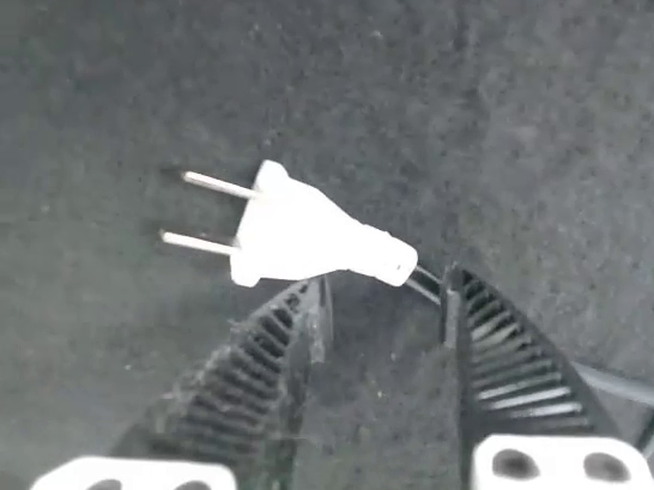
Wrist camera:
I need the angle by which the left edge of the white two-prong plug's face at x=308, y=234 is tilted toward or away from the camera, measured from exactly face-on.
4 deg toward the camera
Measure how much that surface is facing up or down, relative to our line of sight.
26 deg down
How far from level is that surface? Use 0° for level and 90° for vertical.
1 deg
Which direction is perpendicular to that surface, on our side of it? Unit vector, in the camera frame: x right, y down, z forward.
[0.10, 0.45, -0.89]
